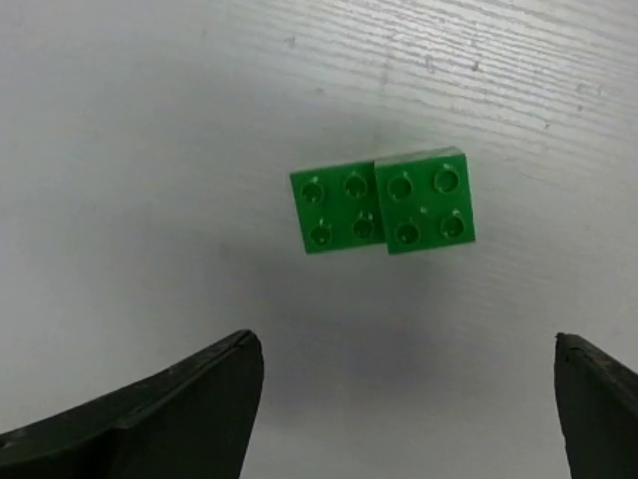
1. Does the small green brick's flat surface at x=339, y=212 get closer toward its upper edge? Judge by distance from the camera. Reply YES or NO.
YES
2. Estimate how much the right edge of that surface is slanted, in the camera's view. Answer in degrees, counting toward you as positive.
8
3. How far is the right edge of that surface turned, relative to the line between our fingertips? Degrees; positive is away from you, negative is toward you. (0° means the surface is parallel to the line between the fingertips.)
1
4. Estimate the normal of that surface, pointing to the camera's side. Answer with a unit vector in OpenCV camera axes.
x=-0.16, y=0.26, z=-0.95
